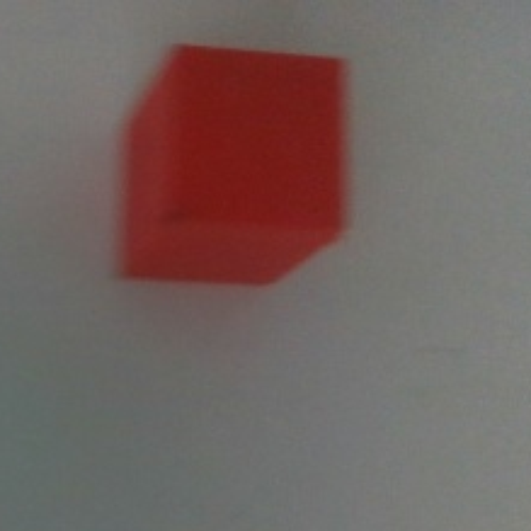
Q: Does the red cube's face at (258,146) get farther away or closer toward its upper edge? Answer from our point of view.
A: farther away
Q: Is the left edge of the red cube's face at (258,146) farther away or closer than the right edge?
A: closer
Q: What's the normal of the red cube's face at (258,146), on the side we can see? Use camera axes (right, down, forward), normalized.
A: (0.36, -0.13, -0.92)
